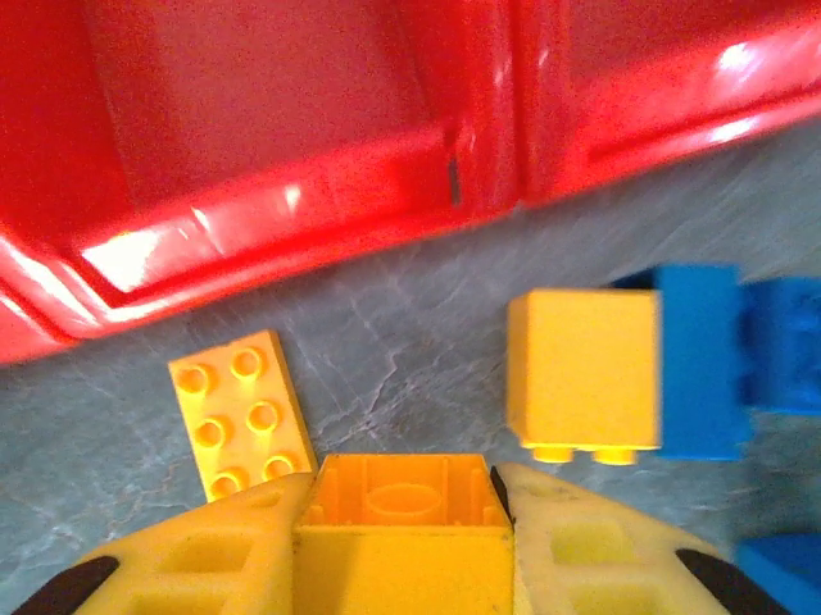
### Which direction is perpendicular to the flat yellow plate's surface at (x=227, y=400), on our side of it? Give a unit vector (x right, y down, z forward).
x=0.02, y=-0.09, z=-1.00

